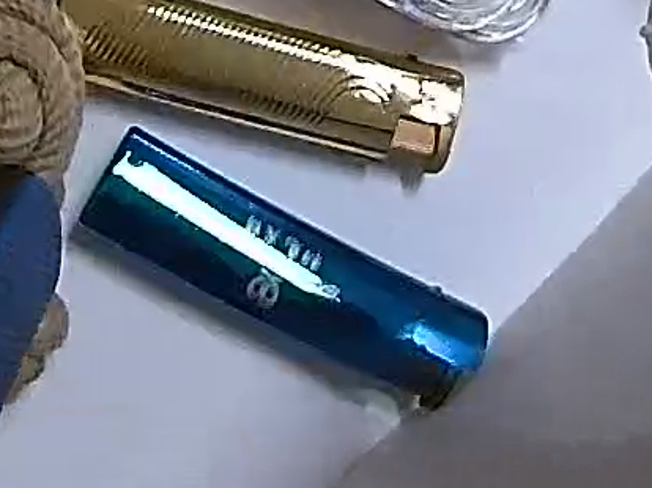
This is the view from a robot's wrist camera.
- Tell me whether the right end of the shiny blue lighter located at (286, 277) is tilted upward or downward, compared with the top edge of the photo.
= Down.
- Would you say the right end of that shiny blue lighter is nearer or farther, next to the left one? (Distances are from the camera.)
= Farther.
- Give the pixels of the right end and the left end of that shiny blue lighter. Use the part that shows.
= (474, 373) and (104, 171)
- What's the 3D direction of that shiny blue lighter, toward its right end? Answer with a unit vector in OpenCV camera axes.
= (0.86, 0.48, 0.19)
